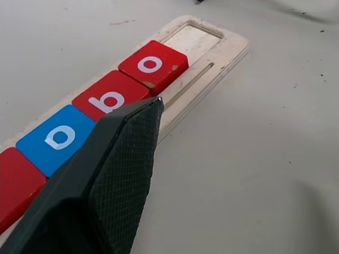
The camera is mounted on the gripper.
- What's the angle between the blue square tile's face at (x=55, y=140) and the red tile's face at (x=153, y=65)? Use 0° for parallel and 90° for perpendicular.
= 2°
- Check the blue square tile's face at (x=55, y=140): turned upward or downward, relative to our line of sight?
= up
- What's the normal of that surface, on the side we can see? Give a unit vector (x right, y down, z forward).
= x=-0.18, y=-0.58, z=-0.79
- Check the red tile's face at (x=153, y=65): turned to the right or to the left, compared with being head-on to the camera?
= left
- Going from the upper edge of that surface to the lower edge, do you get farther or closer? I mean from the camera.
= closer
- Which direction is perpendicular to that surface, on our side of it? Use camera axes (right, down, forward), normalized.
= x=-0.14, y=-0.57, z=-0.81
